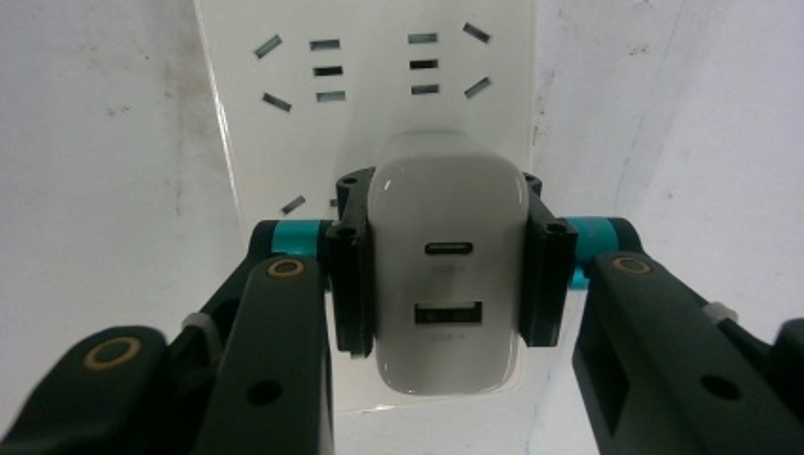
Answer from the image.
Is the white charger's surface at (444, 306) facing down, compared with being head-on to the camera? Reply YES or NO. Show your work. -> Normal (right, down, forward): (-0.02, 0.32, -0.95)
Result: YES
